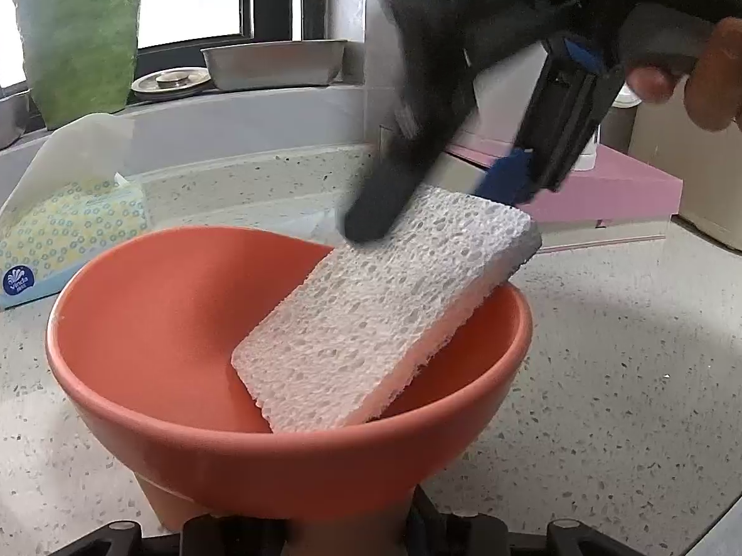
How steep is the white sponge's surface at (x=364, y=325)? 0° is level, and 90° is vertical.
39 degrees.
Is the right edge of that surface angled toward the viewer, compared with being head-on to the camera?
Yep.
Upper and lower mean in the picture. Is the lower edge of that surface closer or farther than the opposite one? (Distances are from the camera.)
Closer.
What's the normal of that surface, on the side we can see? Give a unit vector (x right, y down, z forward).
[-0.55, -0.60, -0.57]
